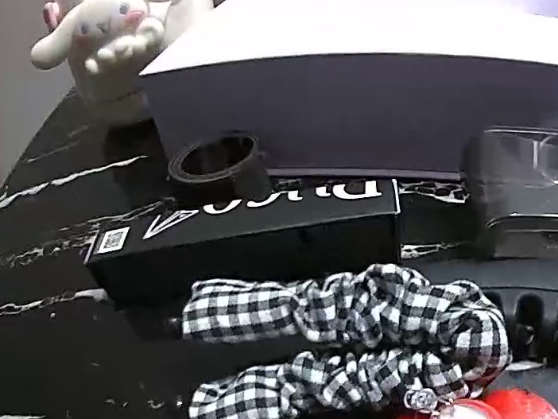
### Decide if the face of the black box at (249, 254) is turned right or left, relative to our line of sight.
Left

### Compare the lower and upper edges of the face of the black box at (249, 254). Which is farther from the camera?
Lower

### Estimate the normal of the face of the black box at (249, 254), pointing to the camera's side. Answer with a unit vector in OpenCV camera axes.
(-0.10, 0.63, -0.77)

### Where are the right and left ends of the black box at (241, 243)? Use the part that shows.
(400, 223) and (86, 272)

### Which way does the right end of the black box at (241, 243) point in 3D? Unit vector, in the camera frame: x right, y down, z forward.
(0.97, -0.12, -0.20)

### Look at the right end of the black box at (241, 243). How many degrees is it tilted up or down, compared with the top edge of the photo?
Up by 9°

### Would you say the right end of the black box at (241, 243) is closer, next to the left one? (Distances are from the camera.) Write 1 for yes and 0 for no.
1

